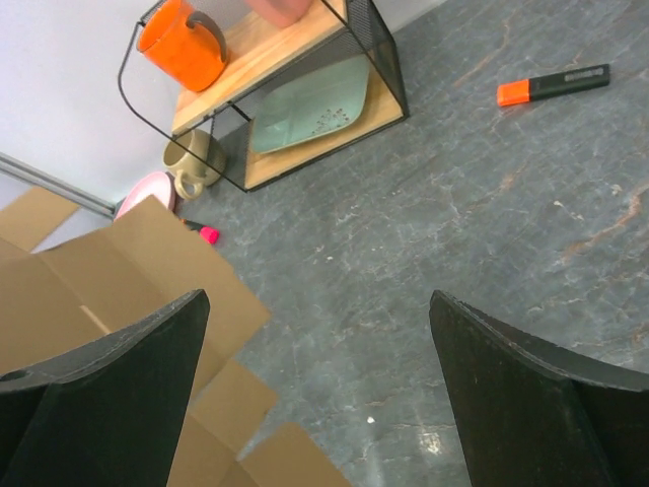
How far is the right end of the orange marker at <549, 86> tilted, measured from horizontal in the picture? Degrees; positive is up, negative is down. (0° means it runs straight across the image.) 11
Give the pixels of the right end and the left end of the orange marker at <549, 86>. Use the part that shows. <610, 74> and <497, 96>
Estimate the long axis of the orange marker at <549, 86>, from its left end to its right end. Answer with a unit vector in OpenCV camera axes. (0.83, -0.01, -0.56)
